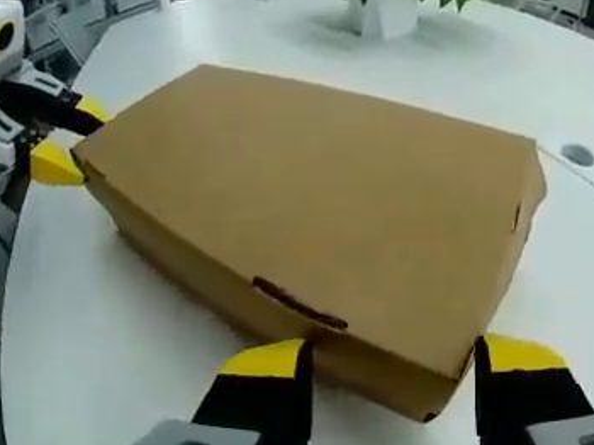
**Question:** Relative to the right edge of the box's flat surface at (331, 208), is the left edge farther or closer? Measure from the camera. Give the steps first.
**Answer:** Normal (right, down, forward): (-0.17, -0.69, -0.71)
Result: Farther

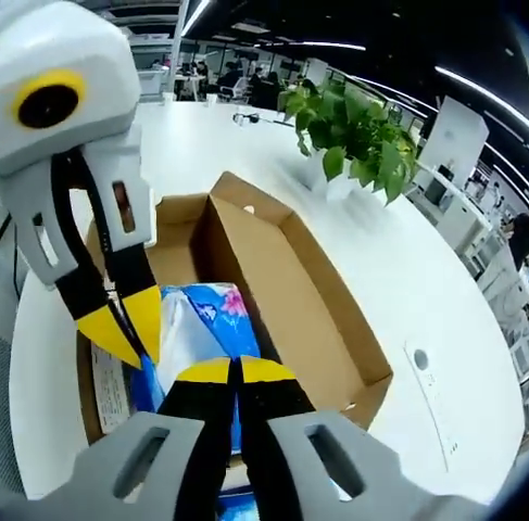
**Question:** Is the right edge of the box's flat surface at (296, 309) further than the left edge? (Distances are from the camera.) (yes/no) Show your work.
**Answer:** Normal (right, down, forward): (0.67, -0.63, -0.40)
Result: Yes

